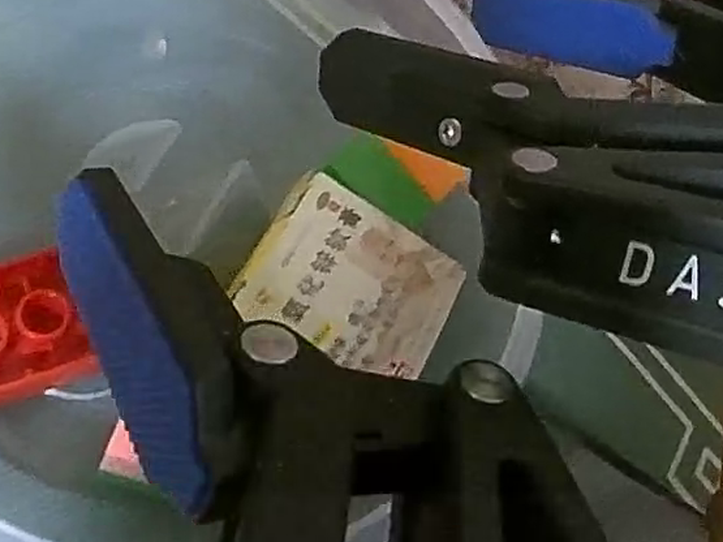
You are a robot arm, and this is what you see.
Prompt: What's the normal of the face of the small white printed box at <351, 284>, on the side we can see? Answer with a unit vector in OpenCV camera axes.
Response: x=0.41, y=-0.38, z=-0.83

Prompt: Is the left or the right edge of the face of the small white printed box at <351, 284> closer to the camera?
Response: left

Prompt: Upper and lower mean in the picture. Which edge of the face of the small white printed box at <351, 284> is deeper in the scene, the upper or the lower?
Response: upper

